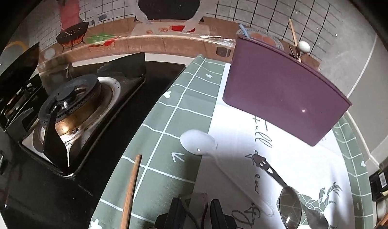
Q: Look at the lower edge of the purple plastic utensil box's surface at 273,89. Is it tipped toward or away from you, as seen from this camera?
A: Away from me
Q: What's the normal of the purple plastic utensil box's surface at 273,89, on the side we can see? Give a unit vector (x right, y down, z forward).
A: [-0.37, 0.56, -0.74]
